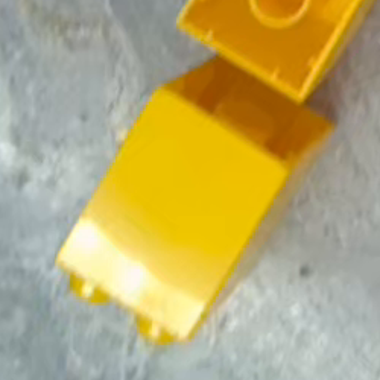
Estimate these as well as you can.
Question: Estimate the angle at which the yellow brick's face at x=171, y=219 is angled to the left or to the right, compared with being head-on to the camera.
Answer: 24 degrees left

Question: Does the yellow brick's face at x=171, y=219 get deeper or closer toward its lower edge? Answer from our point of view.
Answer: deeper

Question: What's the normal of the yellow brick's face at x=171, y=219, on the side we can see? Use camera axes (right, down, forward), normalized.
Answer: x=-0.37, y=0.27, z=-0.89

